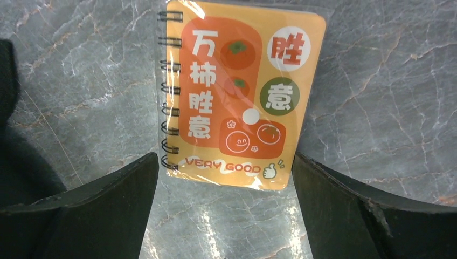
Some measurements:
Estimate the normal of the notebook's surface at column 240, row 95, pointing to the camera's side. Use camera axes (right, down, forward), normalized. (-0.05, 0.34, -0.94)
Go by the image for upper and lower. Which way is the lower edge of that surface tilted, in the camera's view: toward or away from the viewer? Away
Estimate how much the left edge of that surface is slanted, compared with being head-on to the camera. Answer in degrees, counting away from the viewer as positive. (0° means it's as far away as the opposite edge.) 0
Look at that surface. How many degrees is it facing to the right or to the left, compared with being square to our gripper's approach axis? Left by 4°
